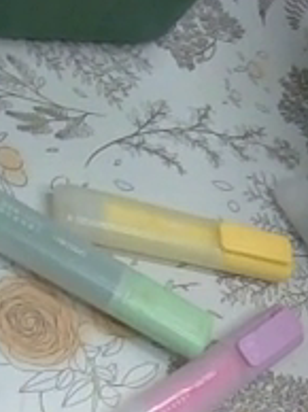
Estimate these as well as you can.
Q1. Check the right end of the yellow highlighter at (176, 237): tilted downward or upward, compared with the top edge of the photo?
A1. Downward

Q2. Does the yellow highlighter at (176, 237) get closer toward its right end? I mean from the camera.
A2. No

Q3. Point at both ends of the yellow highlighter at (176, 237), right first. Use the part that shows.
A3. (293, 263) and (50, 208)

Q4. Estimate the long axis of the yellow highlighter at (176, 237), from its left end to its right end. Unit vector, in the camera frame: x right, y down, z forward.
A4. x=0.92, y=0.18, z=0.34

